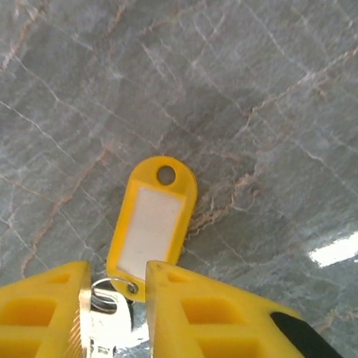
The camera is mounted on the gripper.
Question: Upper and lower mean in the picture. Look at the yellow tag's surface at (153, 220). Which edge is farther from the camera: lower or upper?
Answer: The lower edge

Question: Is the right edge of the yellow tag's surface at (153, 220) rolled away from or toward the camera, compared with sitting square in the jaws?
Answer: Toward the camera

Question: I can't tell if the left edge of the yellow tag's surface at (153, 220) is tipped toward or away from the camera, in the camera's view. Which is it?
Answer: Away from the camera

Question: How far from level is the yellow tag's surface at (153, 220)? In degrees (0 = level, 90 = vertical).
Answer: 5°

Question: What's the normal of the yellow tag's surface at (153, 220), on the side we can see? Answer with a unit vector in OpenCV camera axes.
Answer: x=-0.14, y=0.12, z=-0.98

